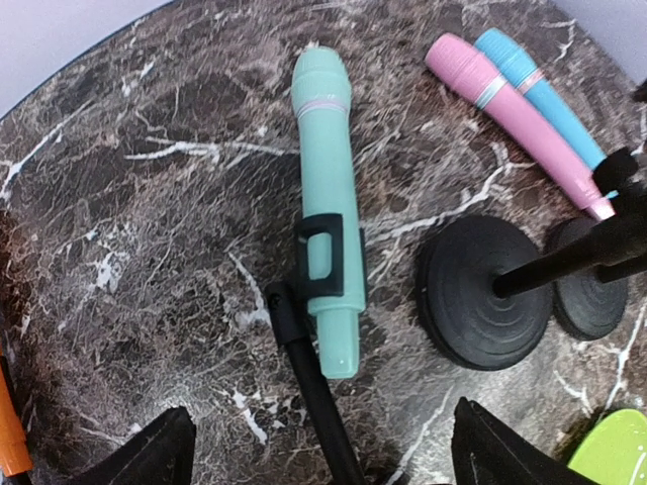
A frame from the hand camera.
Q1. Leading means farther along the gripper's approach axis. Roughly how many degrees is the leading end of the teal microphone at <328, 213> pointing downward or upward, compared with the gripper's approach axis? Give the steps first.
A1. Ends: upper <315, 47>; lower <339, 378>
Axis, lower to upper (right, down, forward): [-0.06, -0.94, 0.34]
Fingers: [-0.02, -0.40, 0.92]
Result: Up by 47 deg.

